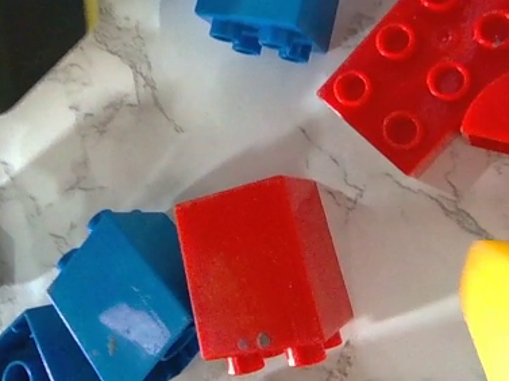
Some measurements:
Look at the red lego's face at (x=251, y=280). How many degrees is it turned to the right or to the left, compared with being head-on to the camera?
22° to the left
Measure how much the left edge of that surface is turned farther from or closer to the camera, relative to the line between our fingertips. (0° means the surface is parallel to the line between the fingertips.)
27° farther from the camera
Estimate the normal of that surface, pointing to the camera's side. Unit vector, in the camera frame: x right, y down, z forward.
x=-0.37, y=-0.03, z=-0.93
